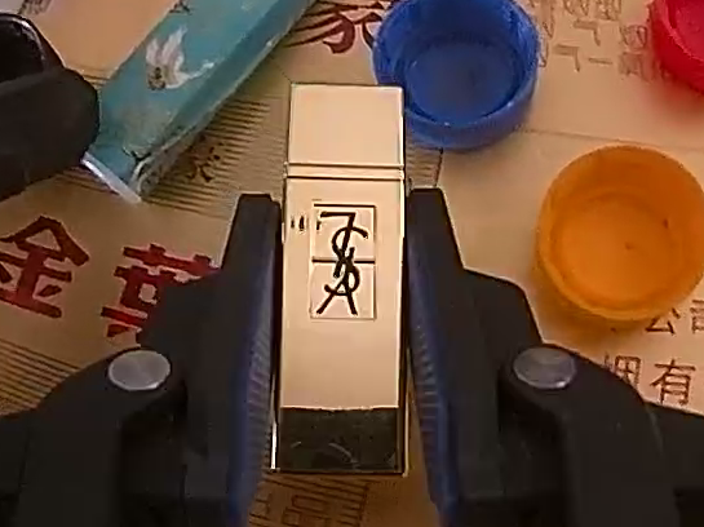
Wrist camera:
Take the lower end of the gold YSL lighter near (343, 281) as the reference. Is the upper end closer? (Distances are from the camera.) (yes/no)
no
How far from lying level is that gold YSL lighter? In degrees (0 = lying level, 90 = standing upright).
9°
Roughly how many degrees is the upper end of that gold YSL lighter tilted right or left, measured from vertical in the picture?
2° right
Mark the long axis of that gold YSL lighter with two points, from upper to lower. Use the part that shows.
(350, 85) and (336, 474)
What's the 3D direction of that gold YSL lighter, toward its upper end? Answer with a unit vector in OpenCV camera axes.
x=0.03, y=-0.98, z=0.19
